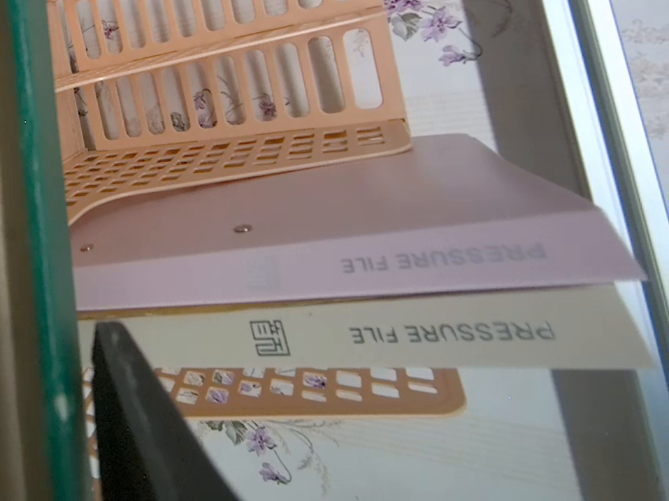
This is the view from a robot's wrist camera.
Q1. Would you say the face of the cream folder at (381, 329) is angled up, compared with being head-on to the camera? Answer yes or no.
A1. no

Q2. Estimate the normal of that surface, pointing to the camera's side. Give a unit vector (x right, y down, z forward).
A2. [-0.04, 0.24, -0.97]

